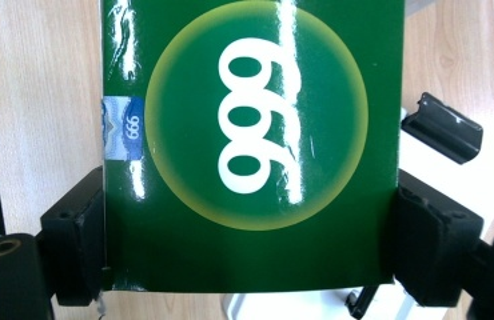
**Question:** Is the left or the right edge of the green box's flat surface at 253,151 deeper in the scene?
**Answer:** Right

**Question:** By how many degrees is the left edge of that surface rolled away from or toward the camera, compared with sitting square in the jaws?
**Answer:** 1° toward

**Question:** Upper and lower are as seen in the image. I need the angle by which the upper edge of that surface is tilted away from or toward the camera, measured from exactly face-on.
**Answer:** 3° toward

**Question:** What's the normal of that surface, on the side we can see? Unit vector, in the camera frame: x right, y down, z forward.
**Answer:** [0.12, 0.09, -0.99]

